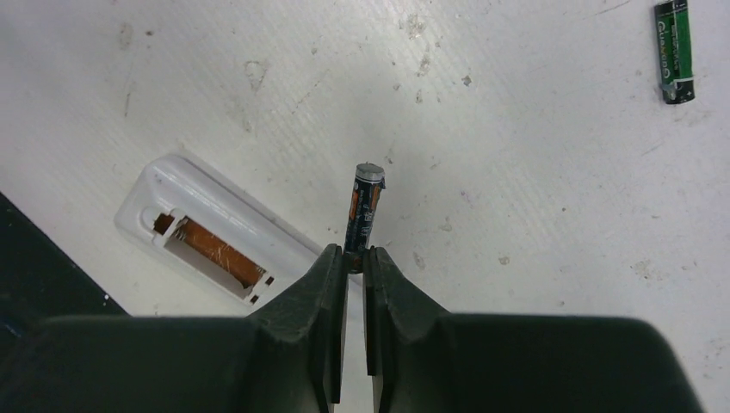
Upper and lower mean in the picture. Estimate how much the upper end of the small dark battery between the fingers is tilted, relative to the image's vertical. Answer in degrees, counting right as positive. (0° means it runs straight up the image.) 13
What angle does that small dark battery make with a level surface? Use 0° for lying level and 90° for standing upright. 5°
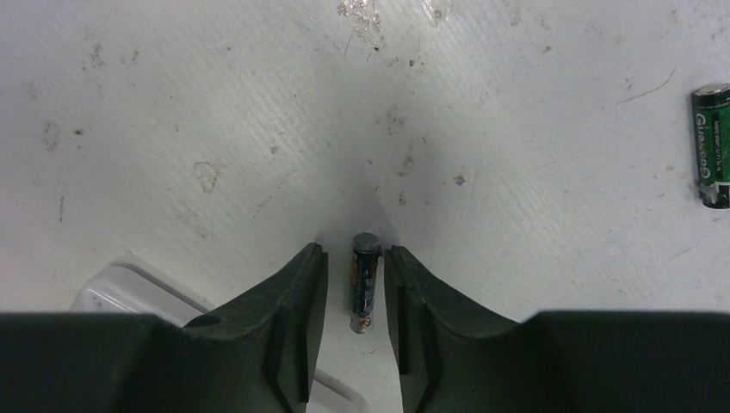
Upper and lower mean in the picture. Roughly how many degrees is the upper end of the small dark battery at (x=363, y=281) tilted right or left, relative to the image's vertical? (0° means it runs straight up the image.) right by 5°
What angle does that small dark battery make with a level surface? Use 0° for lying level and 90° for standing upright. 1°
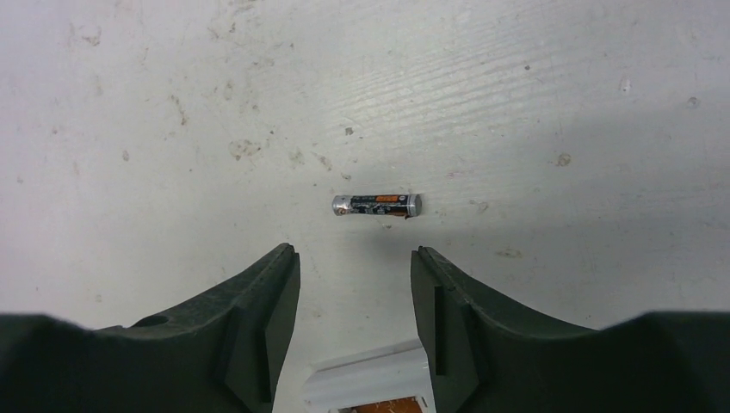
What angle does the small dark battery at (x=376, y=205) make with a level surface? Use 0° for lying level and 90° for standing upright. 0°
